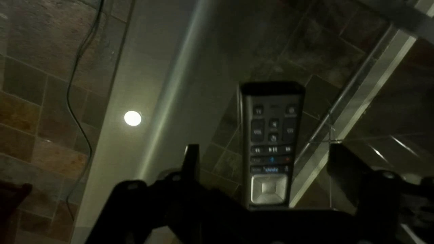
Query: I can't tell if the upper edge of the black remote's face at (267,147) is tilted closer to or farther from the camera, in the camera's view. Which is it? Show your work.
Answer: Normal (right, down, forward): x=-0.03, y=0.43, z=-0.90
Result: Closer
